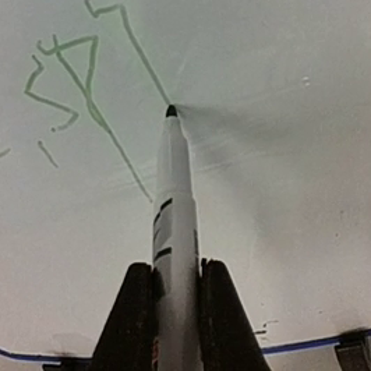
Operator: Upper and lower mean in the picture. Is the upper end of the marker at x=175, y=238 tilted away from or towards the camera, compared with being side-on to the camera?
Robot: away
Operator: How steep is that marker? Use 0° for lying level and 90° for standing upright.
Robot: 21 degrees
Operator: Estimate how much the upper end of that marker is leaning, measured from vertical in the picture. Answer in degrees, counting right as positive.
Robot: -2
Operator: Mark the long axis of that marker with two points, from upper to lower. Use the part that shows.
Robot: x=171, y=105 and x=180, y=370
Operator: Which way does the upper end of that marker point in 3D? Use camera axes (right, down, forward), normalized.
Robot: x=-0.04, y=-0.59, z=0.81
